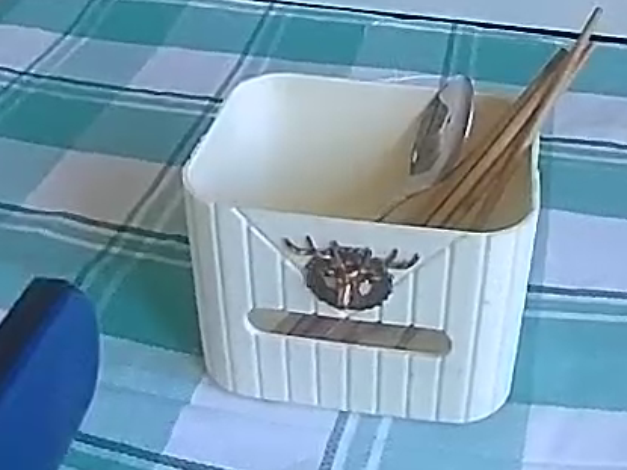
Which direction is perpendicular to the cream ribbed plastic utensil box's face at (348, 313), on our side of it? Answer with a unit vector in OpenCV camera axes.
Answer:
(-0.20, 0.61, -0.77)
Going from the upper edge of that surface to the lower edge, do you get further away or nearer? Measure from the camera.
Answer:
Further away
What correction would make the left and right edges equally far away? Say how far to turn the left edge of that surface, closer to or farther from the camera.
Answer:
Turn it 13 deg closer to the camera
